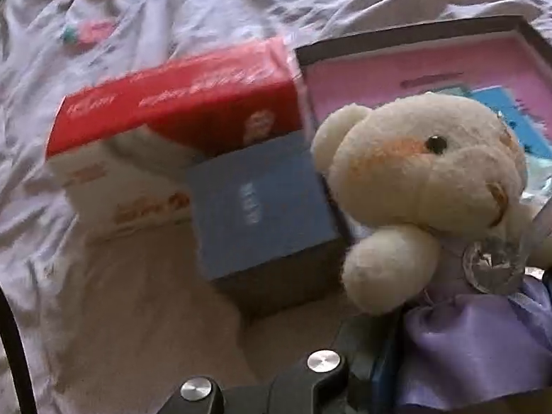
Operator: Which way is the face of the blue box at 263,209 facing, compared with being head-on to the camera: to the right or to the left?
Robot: to the left
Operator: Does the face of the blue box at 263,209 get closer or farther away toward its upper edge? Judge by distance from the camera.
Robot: farther away
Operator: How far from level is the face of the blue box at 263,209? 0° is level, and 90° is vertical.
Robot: 4 deg
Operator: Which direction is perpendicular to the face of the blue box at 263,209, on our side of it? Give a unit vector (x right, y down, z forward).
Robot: (-0.23, -0.49, -0.84)
